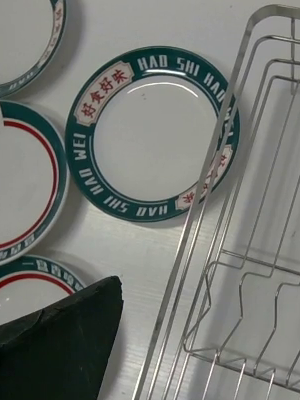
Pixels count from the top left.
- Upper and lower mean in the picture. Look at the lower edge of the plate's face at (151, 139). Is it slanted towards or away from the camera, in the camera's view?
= Towards the camera.
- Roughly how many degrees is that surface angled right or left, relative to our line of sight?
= 23 deg left.
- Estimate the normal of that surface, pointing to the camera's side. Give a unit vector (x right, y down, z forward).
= (-0.37, -0.20, -0.91)
